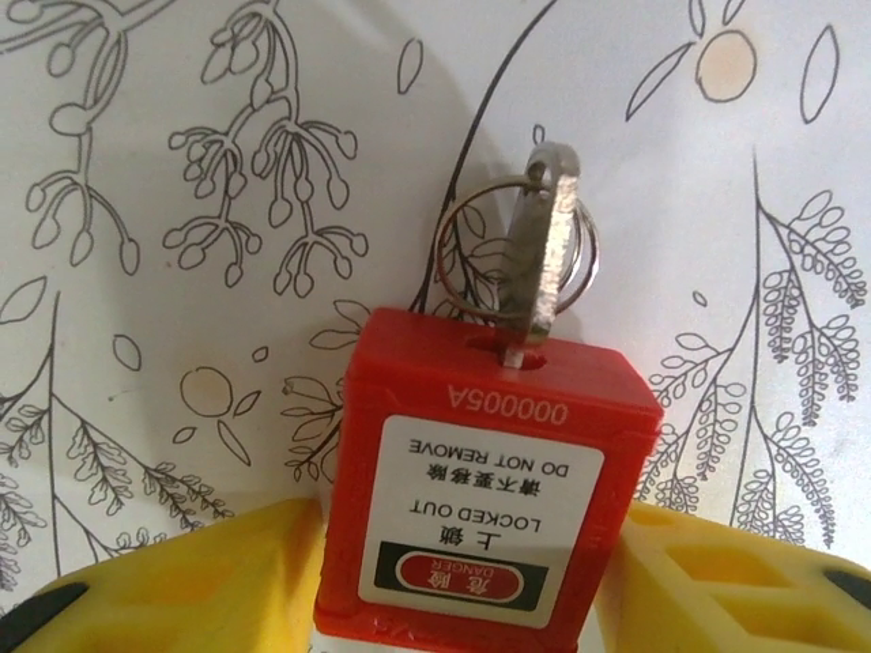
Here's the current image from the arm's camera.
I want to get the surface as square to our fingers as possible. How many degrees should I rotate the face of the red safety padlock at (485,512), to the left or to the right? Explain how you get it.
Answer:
Normal (right, down, forward): x=-0.03, y=0.34, z=-0.94
Fingers: x=0.01, y=-0.43, z=0.90
Result: turn it to the right by 1°
